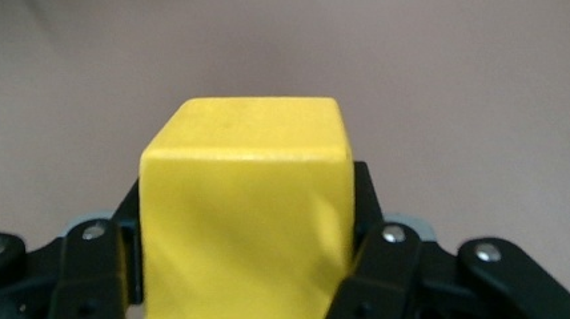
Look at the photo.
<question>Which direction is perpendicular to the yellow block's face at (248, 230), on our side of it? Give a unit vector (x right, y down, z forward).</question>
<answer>x=-0.07, y=0.33, z=-0.94</answer>
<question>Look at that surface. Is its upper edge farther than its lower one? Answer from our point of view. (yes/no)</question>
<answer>no</answer>
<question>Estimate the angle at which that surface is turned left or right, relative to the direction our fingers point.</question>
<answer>left by 3°</answer>
